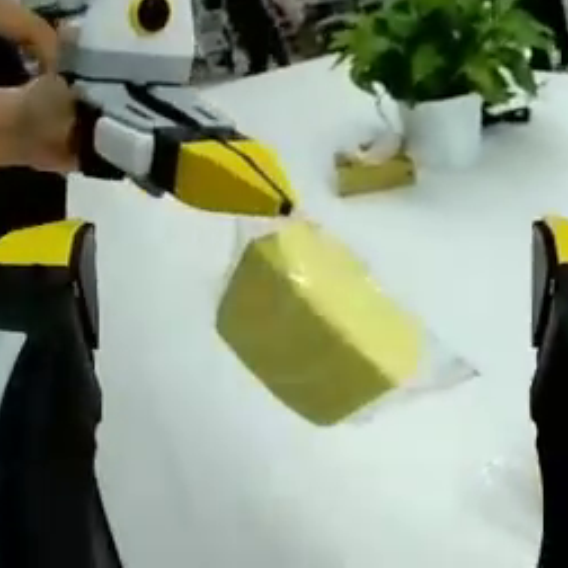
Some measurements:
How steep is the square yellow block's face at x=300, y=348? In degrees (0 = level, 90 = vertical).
75 degrees
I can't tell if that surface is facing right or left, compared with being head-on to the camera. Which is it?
left
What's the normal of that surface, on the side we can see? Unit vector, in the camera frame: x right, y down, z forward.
[-0.65, 0.34, -0.68]
